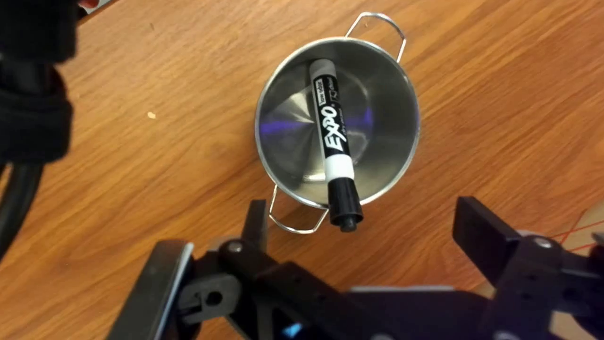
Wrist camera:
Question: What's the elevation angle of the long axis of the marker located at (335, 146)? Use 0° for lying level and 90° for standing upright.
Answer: 39°.

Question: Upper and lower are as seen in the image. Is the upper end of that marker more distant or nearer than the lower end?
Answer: More distant.

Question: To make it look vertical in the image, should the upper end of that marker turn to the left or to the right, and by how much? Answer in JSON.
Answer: {"turn": "right", "degrees": 10}

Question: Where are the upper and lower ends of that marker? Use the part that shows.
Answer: (319, 59) and (350, 231)

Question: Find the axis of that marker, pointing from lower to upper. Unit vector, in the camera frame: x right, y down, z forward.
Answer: (-0.11, -0.87, 0.49)

